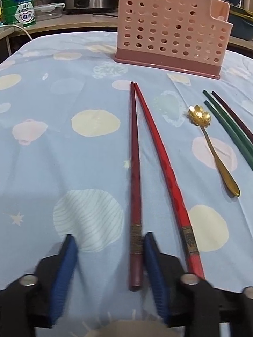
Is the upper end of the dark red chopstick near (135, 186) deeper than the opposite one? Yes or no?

yes

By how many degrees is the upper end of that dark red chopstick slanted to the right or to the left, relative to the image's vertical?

1° left

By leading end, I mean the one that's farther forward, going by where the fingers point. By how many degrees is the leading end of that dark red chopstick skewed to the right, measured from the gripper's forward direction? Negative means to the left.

5

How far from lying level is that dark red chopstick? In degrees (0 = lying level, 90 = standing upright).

0°

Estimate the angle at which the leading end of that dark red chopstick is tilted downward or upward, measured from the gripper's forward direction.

36° up

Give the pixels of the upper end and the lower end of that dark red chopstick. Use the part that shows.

(131, 82) and (135, 290)

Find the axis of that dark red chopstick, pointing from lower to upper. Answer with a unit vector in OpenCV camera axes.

(0.01, -0.74, 0.68)

